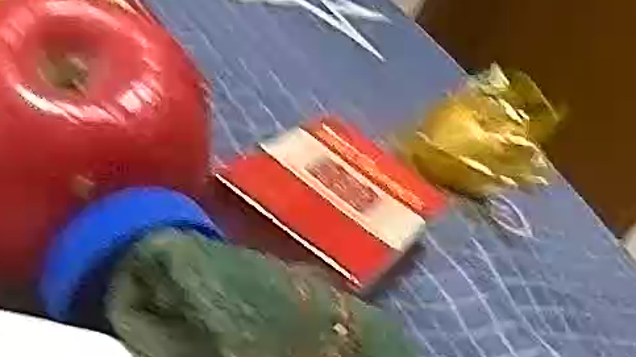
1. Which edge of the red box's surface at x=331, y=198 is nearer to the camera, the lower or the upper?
lower
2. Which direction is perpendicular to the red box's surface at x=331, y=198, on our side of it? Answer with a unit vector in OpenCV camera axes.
(0.45, -0.77, -0.45)
